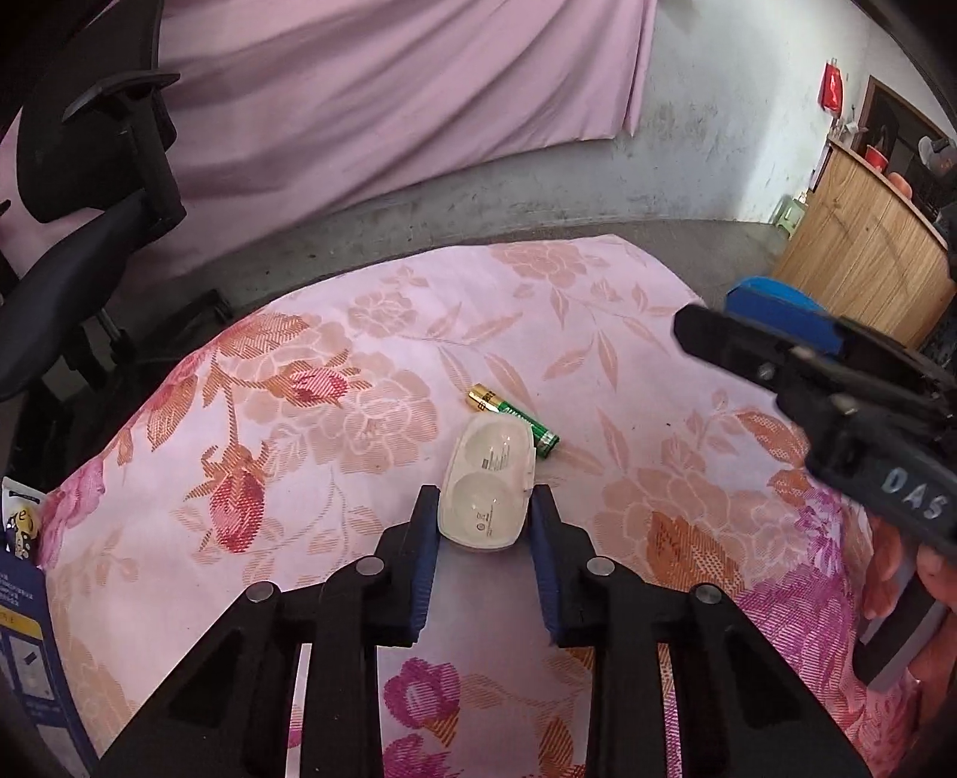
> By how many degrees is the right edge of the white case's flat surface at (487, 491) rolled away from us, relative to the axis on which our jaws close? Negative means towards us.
1
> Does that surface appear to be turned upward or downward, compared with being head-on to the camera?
Up.
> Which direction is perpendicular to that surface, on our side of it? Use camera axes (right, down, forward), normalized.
(0.03, -0.74, -0.67)
